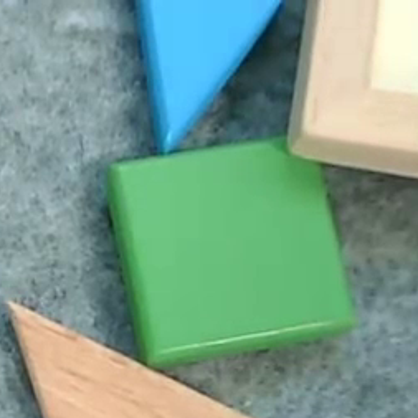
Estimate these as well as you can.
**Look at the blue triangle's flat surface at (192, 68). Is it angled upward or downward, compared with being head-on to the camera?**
Up.

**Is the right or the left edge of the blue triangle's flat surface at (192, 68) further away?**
Right.

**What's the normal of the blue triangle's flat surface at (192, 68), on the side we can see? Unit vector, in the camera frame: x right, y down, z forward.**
x=0.18, y=-0.28, z=-0.94

